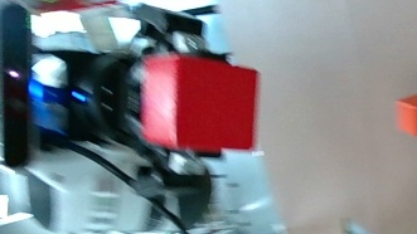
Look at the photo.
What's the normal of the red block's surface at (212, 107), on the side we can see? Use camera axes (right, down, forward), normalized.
(0.14, 0.03, -0.99)
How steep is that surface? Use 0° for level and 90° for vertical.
85 degrees
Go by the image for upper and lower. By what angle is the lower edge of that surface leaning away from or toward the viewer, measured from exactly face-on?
1 degree away
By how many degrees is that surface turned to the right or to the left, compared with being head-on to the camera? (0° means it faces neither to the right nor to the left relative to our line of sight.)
9 degrees right
